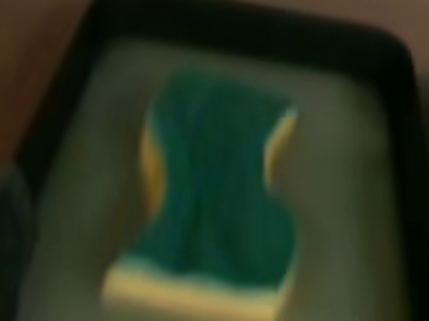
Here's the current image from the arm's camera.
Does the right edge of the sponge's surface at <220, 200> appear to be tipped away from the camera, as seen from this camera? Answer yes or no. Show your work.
Normal (right, down, forward): x=0.15, y=-0.64, z=-0.75
Result: yes

